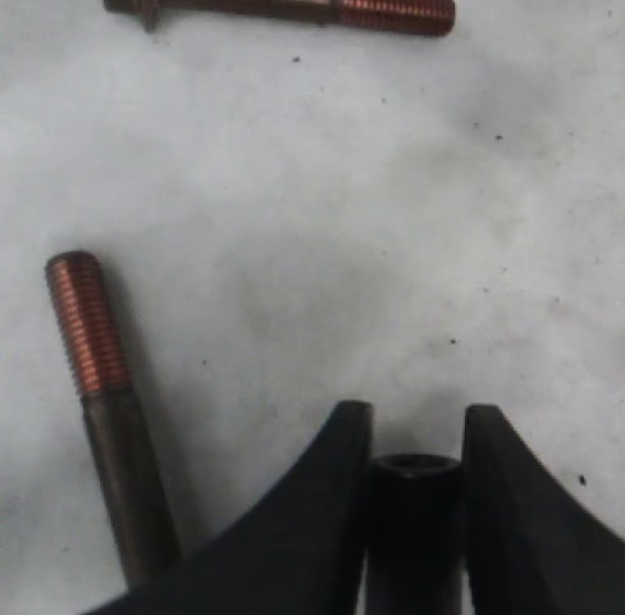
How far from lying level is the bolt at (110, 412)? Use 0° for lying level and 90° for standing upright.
1°
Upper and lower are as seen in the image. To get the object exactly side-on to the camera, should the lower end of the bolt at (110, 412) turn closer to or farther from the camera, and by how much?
Turn it farther from the camera by 2°
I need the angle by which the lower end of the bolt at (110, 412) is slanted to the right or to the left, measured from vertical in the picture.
Right by 16°
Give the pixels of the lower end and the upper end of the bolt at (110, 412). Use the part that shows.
(158, 575) and (64, 253)
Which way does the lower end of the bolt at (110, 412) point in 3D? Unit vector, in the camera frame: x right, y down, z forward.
x=0.31, y=0.95, z=-0.09
